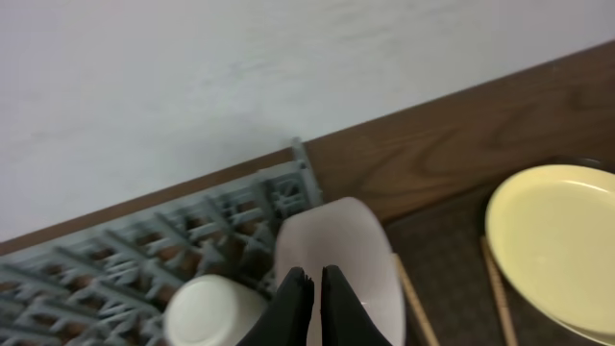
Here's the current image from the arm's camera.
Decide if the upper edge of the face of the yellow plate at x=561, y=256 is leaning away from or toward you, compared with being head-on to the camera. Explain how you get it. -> Normal (right, down, forward): (-0.17, -0.57, -0.80)
Result: Away
